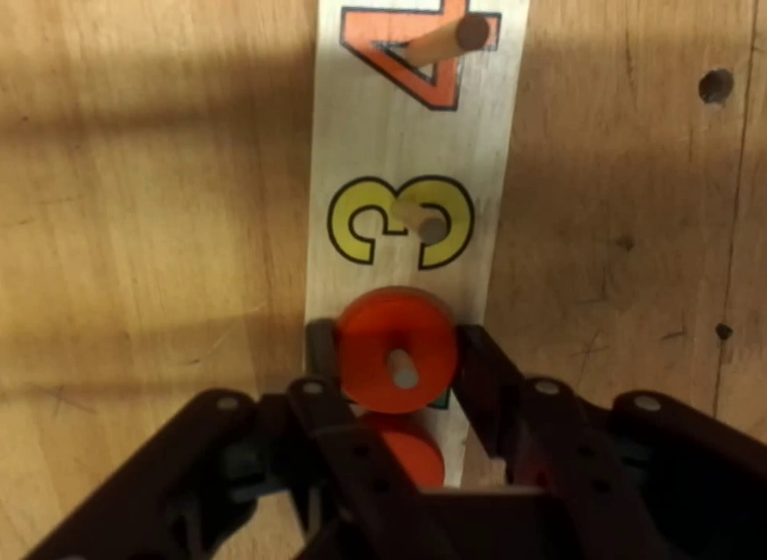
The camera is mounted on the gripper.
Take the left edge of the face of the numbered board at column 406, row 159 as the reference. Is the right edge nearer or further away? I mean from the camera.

Further away

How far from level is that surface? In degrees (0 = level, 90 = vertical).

0°

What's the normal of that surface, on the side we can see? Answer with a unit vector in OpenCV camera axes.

x=0.16, y=0.29, z=-0.95

